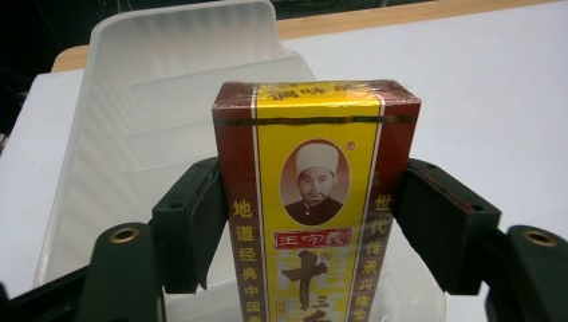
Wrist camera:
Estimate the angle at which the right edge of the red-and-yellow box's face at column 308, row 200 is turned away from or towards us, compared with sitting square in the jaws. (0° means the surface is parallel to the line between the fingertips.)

Away by 2°.

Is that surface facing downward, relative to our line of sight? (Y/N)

Y

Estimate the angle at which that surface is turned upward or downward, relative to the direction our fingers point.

Down by 7°.

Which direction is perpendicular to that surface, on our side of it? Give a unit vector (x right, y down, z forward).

(0.03, 0.41, -0.91)

